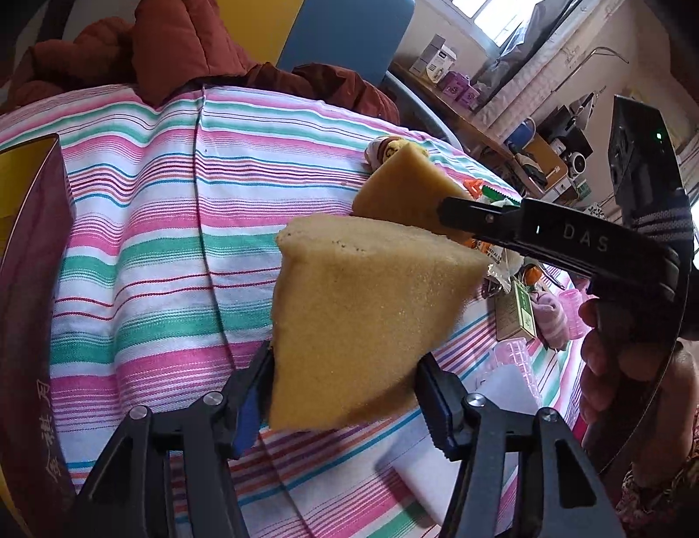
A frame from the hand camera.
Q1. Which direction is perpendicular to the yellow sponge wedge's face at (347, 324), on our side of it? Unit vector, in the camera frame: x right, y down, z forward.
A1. x=0.24, y=0.25, z=-0.94

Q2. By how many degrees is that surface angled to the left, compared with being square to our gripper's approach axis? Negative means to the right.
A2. -12

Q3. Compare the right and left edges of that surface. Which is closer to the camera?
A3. Left

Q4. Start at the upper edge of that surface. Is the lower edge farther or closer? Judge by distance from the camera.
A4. Farther

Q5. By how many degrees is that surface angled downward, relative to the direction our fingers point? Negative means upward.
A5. 1

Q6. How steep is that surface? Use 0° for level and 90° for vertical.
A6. 50 deg

